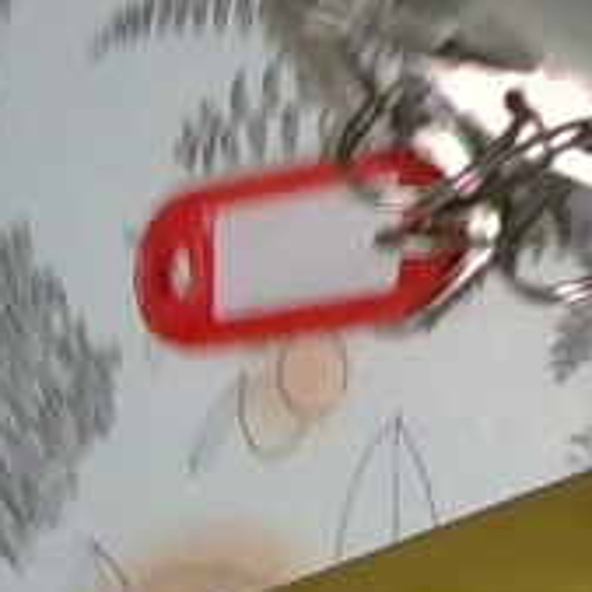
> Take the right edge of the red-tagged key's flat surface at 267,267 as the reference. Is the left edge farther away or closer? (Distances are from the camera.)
Farther away.
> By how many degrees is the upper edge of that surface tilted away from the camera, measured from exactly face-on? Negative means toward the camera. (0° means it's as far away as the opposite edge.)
2
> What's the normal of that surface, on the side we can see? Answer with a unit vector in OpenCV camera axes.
(-0.64, 0.00, -0.77)
